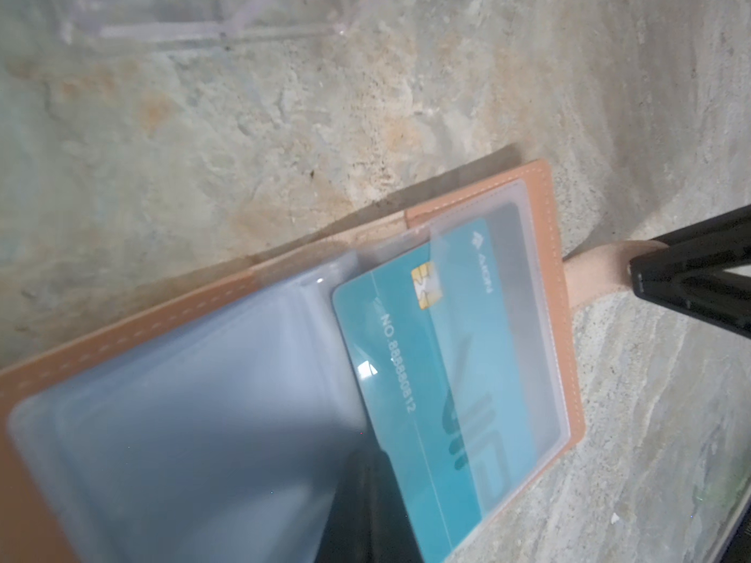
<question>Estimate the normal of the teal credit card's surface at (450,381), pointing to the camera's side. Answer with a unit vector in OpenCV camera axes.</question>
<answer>[0.54, 0.13, -0.83]</answer>
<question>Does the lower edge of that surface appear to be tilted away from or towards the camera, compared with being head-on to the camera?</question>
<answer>Away from the camera.</answer>
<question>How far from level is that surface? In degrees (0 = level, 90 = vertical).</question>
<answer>2°.</answer>
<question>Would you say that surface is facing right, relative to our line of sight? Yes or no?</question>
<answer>Yes.</answer>
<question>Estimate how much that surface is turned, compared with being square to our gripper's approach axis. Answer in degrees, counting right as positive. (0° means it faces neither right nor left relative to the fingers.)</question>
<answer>32</answer>
